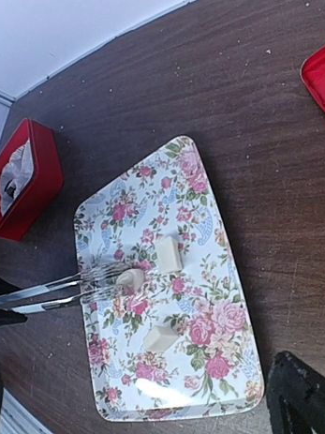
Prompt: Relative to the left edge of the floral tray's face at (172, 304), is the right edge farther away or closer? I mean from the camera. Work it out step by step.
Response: Normal (right, down, forward): (-0.61, -0.24, -0.76)
Result: closer

